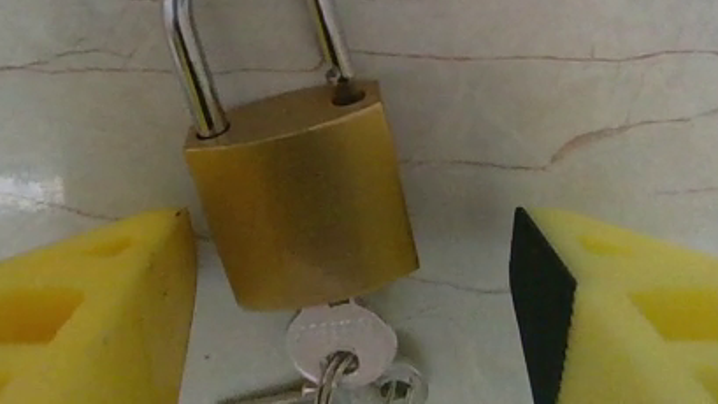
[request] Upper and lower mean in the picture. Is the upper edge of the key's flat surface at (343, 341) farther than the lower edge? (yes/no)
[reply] No.
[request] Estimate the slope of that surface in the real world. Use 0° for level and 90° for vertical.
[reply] 3 deg.
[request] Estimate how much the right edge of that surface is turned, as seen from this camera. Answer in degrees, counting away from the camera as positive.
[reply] 2
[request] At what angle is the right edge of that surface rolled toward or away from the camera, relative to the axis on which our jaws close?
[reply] 2 deg away.
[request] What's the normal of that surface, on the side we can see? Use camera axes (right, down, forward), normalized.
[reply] [0.05, 0.59, -0.81]
